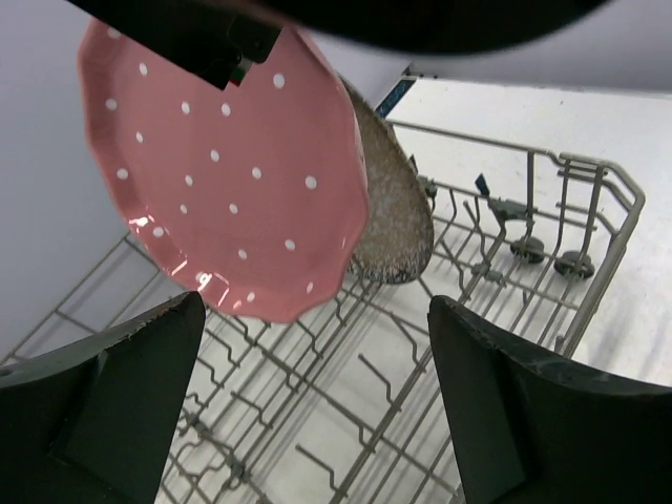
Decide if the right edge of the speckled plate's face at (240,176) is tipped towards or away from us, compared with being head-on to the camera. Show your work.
Normal (right, down, forward): (-0.45, 0.48, -0.75)
Result: towards
